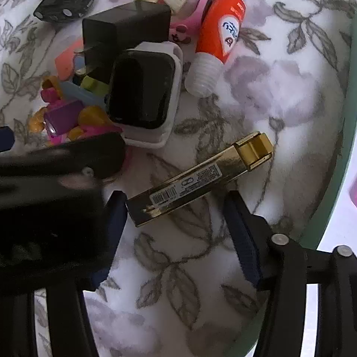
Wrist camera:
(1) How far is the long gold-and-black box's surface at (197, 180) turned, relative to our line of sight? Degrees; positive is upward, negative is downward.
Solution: -7
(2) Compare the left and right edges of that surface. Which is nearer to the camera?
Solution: the right edge
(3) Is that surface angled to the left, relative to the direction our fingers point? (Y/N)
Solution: Y
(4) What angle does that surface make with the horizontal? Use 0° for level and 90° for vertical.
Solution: 10 deg
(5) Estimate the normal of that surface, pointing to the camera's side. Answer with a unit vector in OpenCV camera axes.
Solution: [-0.23, 0.11, -0.97]
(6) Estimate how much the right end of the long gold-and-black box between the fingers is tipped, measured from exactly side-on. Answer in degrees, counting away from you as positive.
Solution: -11
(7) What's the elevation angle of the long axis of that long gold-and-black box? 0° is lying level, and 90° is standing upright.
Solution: 6 deg
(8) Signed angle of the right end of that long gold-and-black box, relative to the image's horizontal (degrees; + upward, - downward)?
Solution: 30
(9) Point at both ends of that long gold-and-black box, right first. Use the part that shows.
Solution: (268, 138) and (130, 216)
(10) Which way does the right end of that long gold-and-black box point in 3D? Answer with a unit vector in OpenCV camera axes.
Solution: [0.84, -0.48, -0.25]
